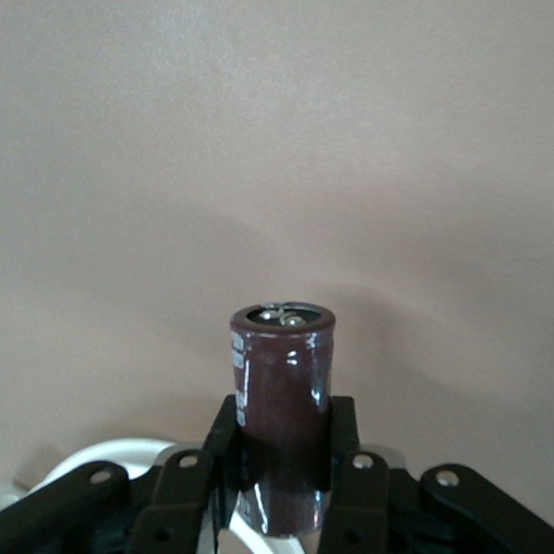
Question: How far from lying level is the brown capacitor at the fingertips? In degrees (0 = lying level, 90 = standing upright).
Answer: 1°

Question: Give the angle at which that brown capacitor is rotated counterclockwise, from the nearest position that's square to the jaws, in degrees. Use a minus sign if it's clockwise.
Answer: -1

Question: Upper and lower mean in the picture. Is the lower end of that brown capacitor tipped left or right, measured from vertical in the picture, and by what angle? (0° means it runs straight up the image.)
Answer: 0°

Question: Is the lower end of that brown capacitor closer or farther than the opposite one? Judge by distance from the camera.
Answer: Farther

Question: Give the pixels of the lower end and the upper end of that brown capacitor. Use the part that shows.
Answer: column 285, row 535 and column 283, row 303

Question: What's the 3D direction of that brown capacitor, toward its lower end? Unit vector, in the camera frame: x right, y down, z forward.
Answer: [0.01, 0.98, 0.18]

